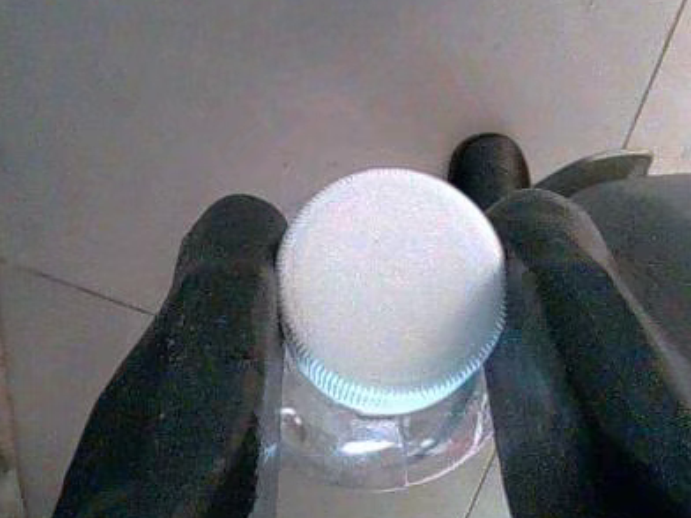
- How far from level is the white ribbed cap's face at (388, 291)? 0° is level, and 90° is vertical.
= 24 degrees
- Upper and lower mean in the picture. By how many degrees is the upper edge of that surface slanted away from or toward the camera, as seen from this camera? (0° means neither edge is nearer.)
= away from the camera by 9 degrees
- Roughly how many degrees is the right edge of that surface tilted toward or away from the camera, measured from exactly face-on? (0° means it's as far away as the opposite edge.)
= away from the camera by 5 degrees
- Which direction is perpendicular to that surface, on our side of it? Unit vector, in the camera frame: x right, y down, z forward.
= x=0.03, y=-0.19, z=-0.98
